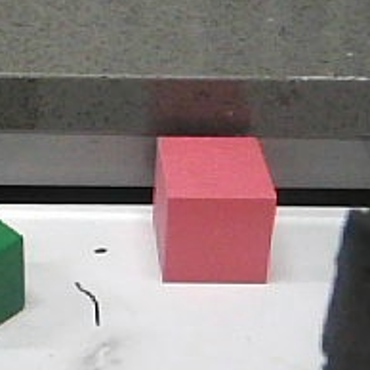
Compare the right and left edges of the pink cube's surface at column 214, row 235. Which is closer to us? The left edge
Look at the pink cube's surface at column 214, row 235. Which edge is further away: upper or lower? The lower edge
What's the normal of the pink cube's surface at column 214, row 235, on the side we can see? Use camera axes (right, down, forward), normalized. [0.10, 0.60, -0.79]
